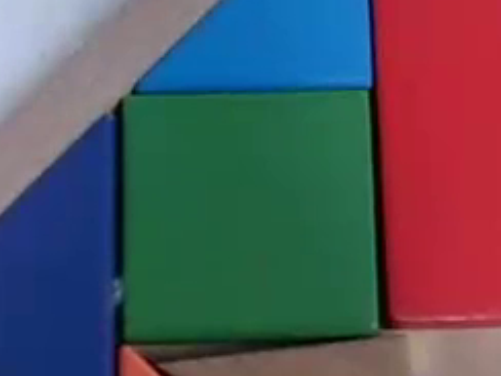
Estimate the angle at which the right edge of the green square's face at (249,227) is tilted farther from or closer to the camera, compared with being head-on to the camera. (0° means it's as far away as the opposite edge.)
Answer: 2° closer to the camera
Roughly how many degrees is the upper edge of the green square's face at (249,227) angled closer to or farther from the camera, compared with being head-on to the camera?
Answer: 11° farther from the camera
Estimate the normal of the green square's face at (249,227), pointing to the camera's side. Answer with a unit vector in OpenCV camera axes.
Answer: x=-0.04, y=-0.23, z=-0.97
